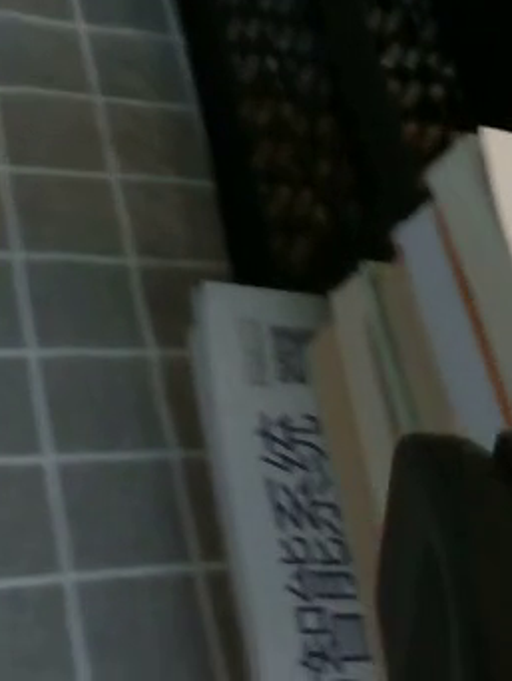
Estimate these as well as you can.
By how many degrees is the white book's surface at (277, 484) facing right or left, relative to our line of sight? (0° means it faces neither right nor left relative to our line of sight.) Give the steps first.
Normal (right, down, forward): [0.48, -0.43, -0.76]
Result: 32° right
